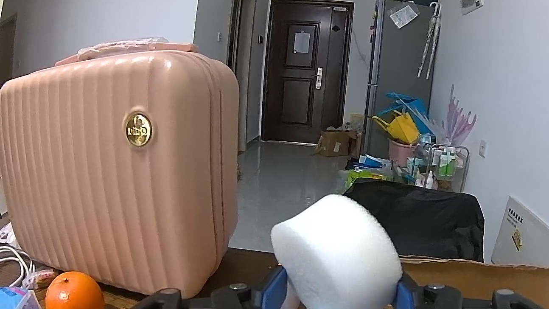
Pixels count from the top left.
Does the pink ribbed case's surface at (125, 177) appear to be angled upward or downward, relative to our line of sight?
Downward
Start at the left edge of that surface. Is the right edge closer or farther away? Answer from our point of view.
Closer
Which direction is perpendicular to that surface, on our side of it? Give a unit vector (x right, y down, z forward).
(-0.16, 0.23, -0.96)
